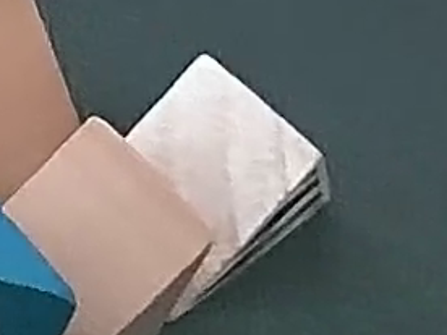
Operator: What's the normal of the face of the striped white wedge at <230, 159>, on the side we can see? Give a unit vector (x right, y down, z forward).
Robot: x=-0.14, y=-0.22, z=-0.97
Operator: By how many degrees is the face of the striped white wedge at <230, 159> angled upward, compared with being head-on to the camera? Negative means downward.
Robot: 13
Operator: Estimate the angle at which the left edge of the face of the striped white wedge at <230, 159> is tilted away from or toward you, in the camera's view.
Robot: Away by 8°.
